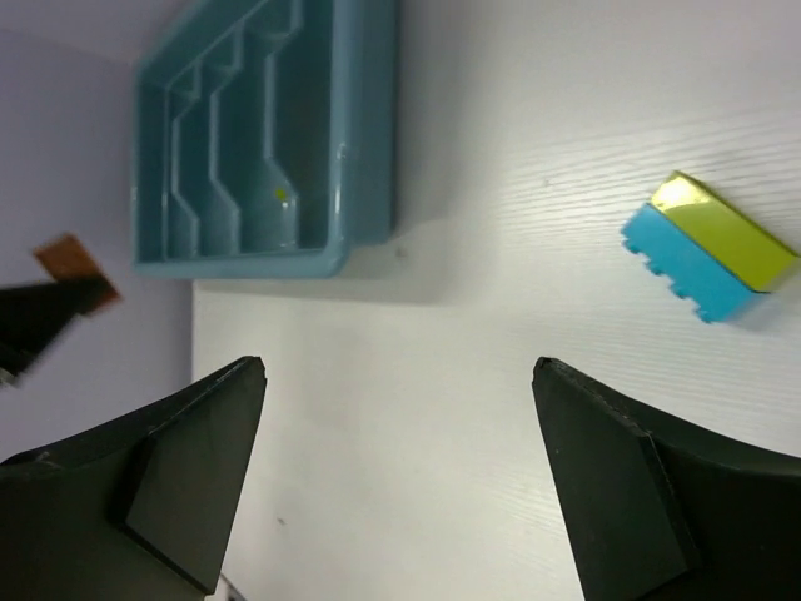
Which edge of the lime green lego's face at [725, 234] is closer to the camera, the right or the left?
the right edge
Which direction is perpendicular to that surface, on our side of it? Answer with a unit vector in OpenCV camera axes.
x=-0.72, y=-0.02, z=-0.69
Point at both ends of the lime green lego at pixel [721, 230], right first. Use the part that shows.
[785, 280] and [663, 184]
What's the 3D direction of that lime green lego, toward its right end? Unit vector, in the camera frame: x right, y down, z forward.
x=0.47, y=0.71, z=-0.52
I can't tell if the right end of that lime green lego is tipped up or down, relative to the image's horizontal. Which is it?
down
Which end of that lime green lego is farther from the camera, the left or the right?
the left end
